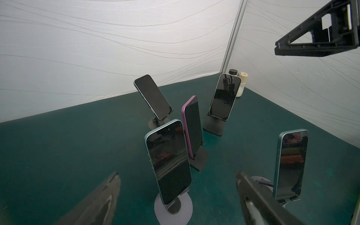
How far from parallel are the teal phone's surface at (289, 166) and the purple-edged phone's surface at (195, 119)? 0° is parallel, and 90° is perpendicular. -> 44 deg
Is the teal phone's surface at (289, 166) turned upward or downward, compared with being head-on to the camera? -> Downward
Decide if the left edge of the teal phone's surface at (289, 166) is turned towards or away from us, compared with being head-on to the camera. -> Towards us
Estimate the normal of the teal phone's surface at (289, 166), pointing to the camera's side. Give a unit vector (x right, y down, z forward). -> [0.23, 0.21, -0.95]
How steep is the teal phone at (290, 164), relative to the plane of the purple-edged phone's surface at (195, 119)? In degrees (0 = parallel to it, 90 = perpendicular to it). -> 6 deg
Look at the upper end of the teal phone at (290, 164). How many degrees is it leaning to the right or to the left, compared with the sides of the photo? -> 6 deg to the right
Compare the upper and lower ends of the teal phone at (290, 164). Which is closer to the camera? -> The upper end
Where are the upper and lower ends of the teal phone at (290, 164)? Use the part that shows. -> (294, 127) and (286, 205)
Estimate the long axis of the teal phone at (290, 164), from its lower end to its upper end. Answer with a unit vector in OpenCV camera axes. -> [-0.07, -0.97, -0.23]
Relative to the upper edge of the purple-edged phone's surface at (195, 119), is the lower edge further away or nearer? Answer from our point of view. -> Further away
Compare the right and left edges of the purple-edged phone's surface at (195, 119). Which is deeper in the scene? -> The right edge
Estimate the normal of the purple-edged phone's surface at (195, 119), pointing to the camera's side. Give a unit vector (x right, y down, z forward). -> [0.84, 0.17, -0.52]
